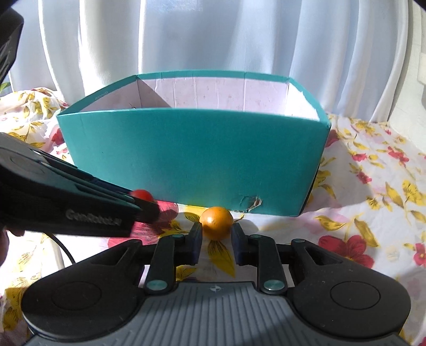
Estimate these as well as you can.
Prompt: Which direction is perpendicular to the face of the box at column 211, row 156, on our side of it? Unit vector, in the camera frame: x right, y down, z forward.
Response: [-0.18, 0.61, -0.77]

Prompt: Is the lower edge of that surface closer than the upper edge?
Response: no

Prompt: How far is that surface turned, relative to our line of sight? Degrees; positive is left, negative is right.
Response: 13

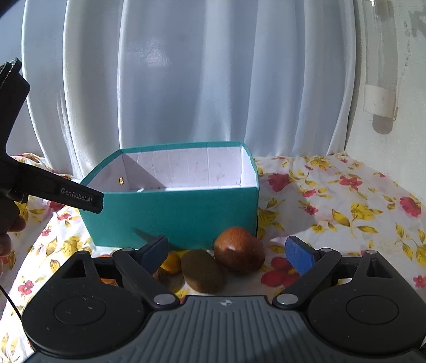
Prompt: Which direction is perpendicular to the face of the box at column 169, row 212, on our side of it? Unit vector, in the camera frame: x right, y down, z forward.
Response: [-0.02, 0.47, -0.88]

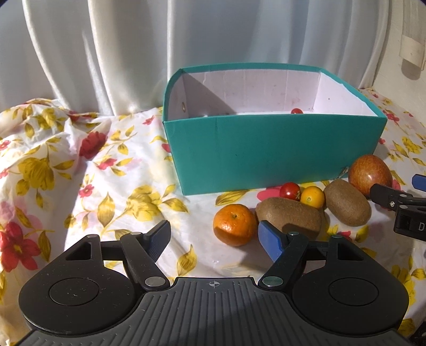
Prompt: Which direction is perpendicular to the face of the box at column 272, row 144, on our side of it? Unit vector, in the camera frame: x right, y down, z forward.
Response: [0.05, 0.71, -0.70]

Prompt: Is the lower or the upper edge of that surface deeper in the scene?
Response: lower

